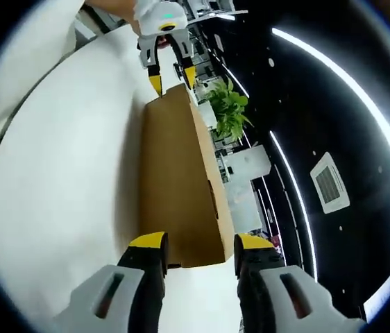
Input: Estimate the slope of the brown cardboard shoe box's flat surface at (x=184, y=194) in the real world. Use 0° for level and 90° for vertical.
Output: 82 degrees.
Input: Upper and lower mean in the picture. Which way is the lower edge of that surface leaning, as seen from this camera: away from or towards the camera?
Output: Towards.
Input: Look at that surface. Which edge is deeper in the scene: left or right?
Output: Left.
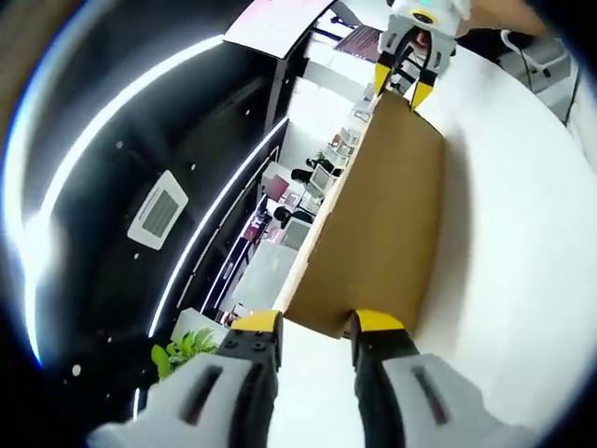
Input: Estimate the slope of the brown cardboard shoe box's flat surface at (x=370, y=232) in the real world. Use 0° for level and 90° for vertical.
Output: 88 degrees.
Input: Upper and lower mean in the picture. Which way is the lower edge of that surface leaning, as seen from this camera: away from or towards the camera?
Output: Towards.
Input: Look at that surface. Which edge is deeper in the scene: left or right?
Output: Right.
